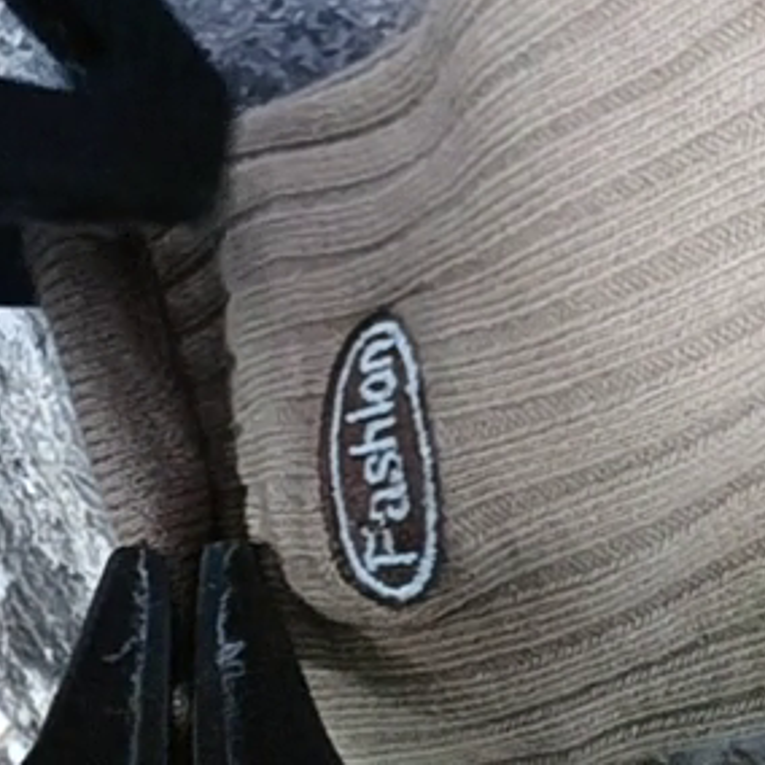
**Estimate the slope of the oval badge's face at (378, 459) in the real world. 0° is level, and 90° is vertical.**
9°.

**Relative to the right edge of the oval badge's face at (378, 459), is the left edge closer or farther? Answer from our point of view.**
Farther.

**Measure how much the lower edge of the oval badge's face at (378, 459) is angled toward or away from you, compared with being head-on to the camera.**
0°.

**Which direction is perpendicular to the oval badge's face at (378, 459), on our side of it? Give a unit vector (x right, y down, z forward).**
[-0.58, -0.06, -0.81]

